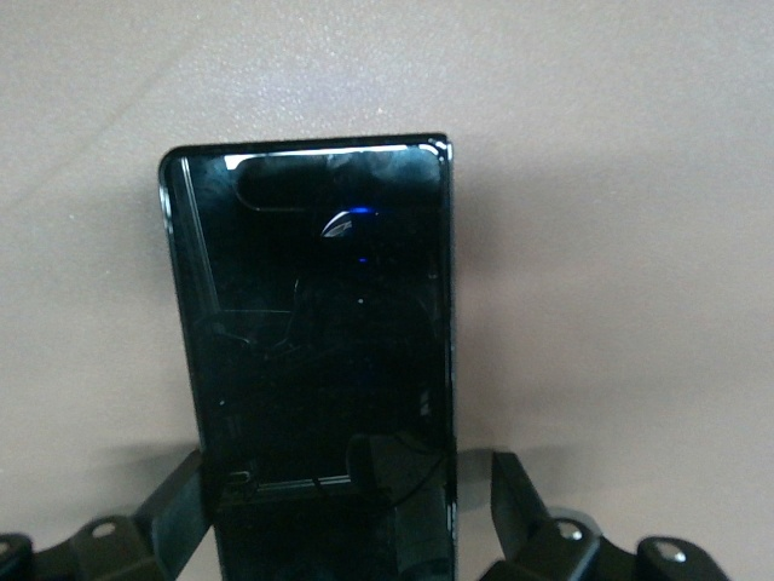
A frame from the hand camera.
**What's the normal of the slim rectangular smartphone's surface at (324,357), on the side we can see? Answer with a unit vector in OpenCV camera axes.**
(0.04, 0.25, -0.97)

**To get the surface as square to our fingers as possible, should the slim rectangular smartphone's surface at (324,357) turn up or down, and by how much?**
Turn it up by 8 degrees.

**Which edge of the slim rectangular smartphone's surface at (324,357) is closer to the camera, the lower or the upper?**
Upper.

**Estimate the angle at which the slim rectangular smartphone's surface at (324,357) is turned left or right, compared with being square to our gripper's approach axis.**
Right by 2 degrees.

